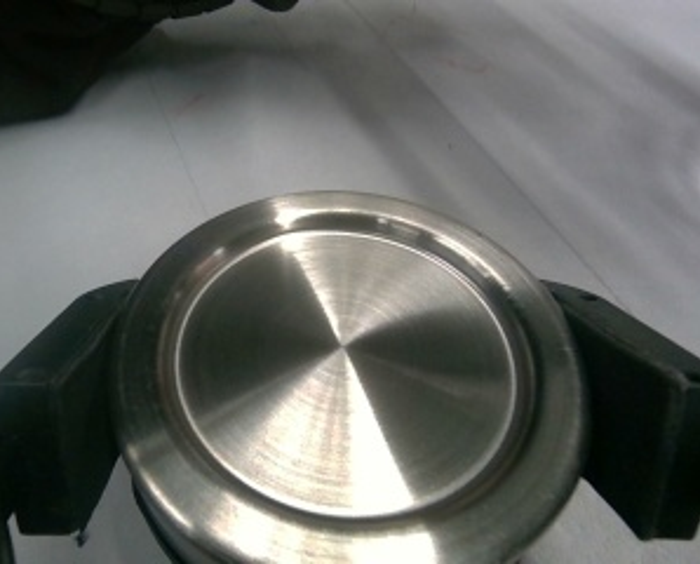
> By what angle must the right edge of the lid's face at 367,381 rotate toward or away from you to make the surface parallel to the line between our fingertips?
turn it 1 degree away from me
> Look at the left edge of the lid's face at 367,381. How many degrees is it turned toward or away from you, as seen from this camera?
8 degrees toward
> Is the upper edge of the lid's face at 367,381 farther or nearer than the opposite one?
farther
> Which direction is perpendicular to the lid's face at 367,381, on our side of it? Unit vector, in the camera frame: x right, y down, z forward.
[0.09, -0.53, -0.84]
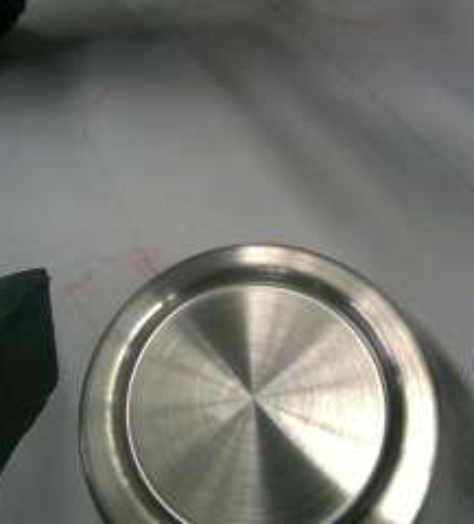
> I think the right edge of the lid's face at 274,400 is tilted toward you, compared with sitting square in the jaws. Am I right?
yes
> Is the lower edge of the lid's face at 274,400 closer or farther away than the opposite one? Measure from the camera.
closer
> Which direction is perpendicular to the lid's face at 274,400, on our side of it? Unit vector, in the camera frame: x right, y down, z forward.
[-0.11, -0.50, -0.86]
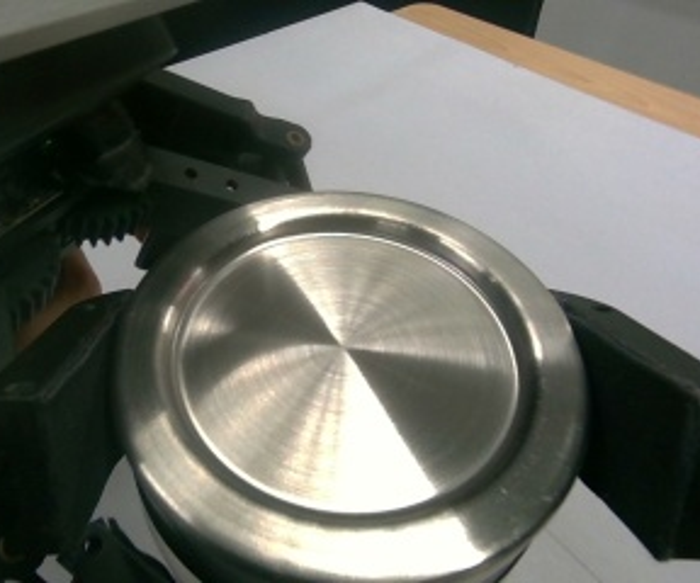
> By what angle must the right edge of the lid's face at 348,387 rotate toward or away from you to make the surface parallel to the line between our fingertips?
turn it 1 degree toward me
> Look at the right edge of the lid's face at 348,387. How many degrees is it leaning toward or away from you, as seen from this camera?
8 degrees away
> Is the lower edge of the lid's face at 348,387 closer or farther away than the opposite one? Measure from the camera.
closer
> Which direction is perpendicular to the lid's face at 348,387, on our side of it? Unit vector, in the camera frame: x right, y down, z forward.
[0.13, -0.62, -0.78]
